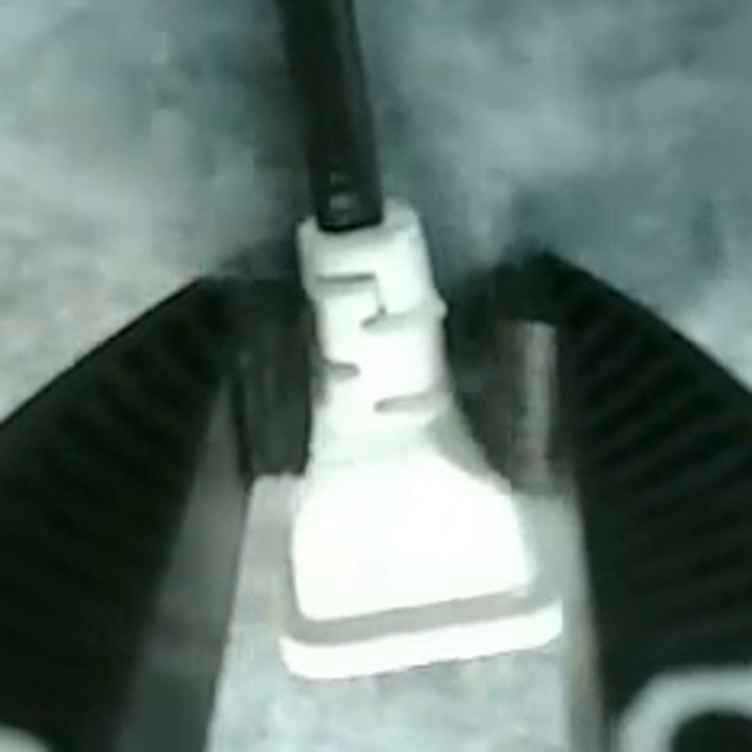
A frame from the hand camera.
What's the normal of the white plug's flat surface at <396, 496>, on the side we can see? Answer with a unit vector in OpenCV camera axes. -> (-0.07, 0.57, -0.82)
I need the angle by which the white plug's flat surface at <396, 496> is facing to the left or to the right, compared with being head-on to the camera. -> Left by 5°.
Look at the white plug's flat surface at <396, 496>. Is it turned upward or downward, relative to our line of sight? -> Down.
